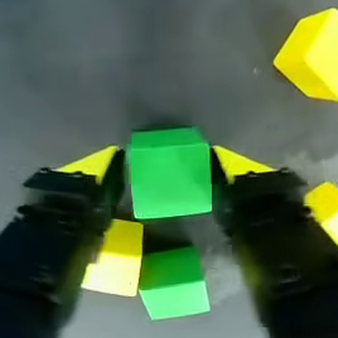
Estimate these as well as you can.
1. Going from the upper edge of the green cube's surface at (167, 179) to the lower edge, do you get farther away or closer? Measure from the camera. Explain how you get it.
Normal (right, down, forward): x=0.08, y=0.32, z=-0.94
Result: farther away
